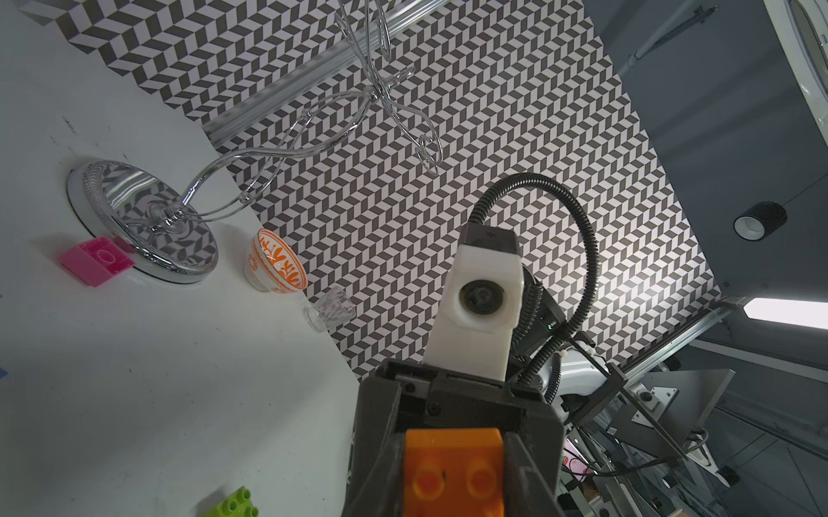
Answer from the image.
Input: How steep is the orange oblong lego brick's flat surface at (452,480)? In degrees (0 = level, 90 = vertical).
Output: 86°.
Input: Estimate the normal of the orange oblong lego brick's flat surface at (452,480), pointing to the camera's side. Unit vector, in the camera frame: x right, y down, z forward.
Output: [-0.13, -0.06, -0.99]
